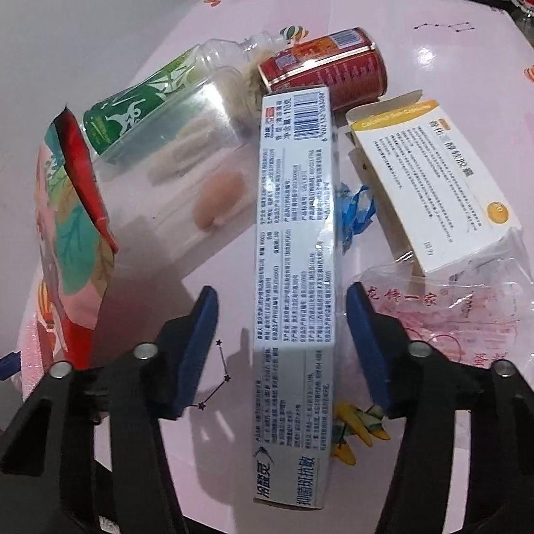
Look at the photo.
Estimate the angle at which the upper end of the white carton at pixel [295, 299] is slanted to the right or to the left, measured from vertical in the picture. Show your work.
Ends: upper [294, 87]; lower [290, 507]
Result: To the right by 1°
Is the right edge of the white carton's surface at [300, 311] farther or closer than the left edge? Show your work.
Normal (right, down, forward): [-0.37, -0.10, -0.92]
Result: Closer
